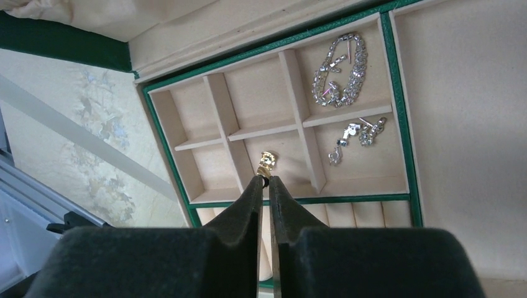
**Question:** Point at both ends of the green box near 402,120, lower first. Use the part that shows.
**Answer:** 419,226 and 384,10

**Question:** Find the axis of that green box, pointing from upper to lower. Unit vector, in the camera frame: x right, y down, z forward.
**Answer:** (0.28, 0.93, 0.23)

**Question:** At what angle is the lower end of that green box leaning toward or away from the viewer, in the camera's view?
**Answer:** 16 degrees away.

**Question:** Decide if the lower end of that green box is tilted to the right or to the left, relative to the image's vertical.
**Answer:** Right.

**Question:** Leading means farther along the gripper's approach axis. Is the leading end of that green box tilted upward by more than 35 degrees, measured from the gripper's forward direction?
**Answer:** Yes.

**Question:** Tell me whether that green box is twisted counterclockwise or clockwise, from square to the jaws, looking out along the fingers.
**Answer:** CCW.

